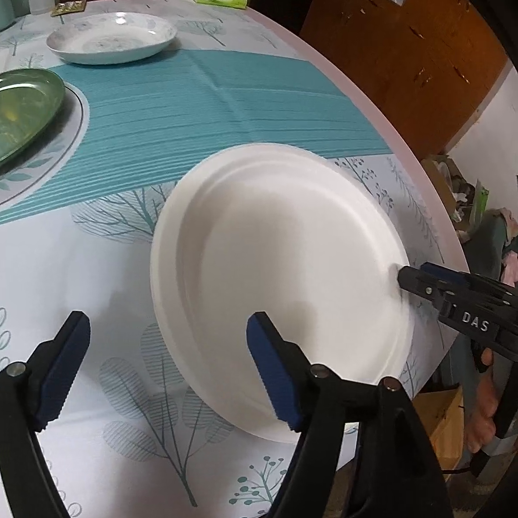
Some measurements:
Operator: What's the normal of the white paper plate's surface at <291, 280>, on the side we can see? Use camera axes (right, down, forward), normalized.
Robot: x=0.37, y=-0.37, z=-0.85
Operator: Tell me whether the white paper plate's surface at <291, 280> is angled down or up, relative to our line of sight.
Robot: up
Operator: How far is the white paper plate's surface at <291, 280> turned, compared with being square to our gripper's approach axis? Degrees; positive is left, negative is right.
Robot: -4
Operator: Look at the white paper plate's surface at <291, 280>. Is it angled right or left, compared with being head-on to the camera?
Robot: right
